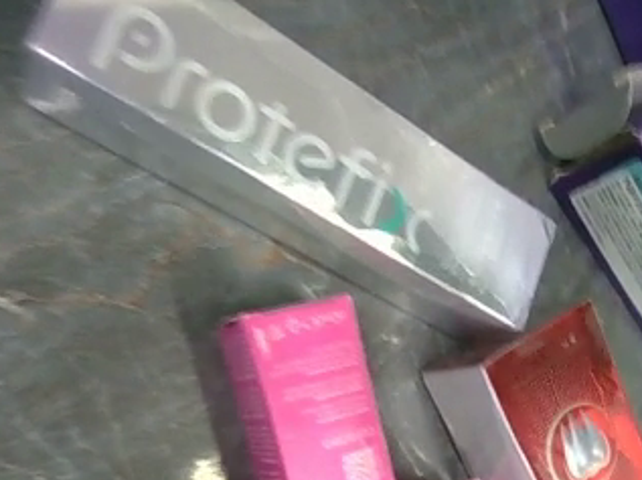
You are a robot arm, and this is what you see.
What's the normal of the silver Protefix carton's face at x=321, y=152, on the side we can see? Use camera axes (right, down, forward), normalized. (0.40, -0.21, -0.89)
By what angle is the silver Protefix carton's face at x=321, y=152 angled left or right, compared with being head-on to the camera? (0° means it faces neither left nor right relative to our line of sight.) 25° right
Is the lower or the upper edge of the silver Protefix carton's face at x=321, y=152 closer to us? the lower edge
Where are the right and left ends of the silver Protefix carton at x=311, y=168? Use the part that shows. x=539, y=297 and x=37, y=13
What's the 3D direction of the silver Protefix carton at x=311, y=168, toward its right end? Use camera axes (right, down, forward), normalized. (0.86, 0.42, 0.28)
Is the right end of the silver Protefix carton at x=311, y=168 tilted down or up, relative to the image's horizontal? down
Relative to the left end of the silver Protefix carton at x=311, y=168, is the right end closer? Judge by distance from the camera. no
